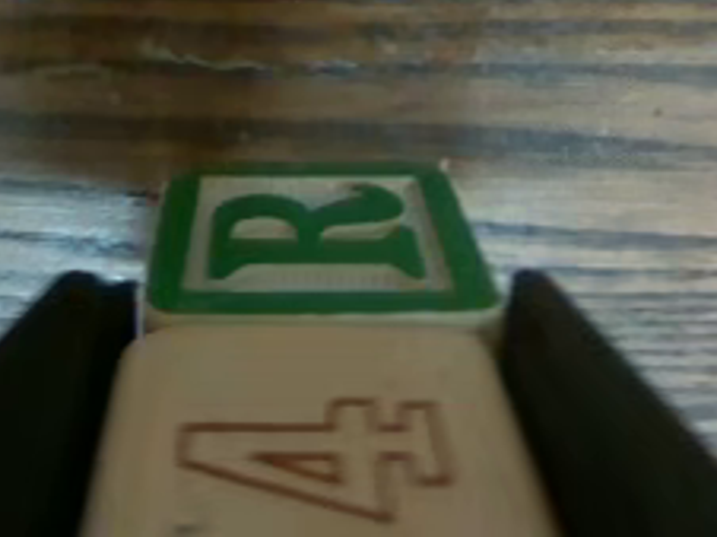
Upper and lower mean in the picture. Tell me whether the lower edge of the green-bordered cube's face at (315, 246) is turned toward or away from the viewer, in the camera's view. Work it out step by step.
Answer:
Normal (right, down, forward): (0.04, -0.88, -0.48)
Result: Toward.
